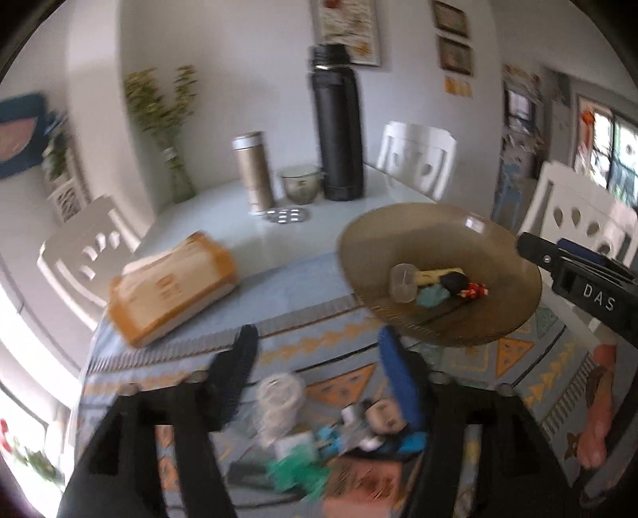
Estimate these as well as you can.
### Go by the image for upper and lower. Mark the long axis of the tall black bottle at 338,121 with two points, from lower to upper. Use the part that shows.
345,200 and 328,44

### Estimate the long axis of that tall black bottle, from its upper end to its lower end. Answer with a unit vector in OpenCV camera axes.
x=0.11, y=0.82, z=0.55

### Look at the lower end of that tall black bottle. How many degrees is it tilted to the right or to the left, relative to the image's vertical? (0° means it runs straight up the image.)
6° to the right

